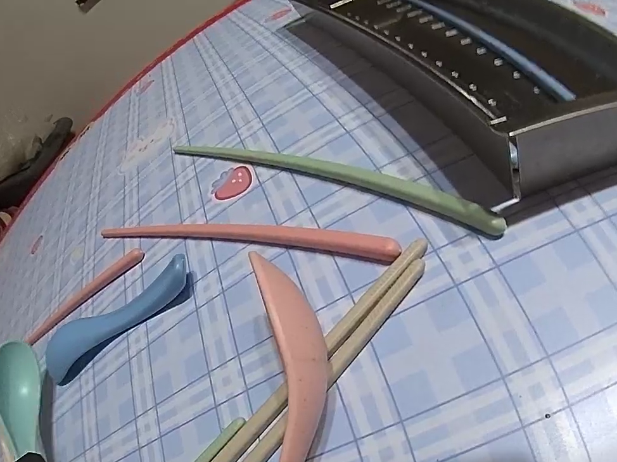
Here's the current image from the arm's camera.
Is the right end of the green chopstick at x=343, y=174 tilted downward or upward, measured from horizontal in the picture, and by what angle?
14° downward.

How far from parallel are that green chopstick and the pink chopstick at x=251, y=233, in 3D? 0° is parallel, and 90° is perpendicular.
13°.

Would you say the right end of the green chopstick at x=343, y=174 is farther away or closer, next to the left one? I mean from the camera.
Closer.

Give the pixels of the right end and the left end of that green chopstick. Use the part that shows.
x=505, y=230 and x=173, y=149

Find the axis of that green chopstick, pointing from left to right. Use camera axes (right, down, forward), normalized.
(0.70, 0.27, -0.67)

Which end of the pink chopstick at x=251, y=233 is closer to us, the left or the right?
The right end.

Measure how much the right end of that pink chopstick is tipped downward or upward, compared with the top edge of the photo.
4° downward.

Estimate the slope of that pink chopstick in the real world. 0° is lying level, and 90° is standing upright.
0°.

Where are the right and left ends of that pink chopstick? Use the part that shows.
x=400, y=253 and x=101, y=233

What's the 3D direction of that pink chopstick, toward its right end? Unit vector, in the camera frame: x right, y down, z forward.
(0.81, 0.08, -0.59)

